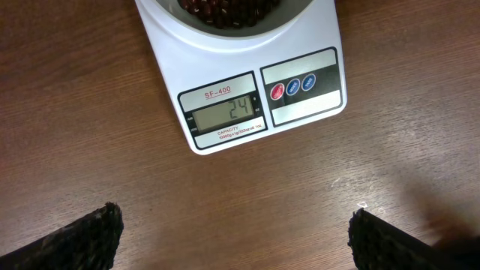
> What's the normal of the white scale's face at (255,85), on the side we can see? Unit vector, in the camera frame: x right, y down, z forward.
x=0.12, y=0.33, z=-0.94
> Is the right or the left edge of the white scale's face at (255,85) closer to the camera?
Left
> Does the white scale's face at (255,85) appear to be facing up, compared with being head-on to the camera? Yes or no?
No
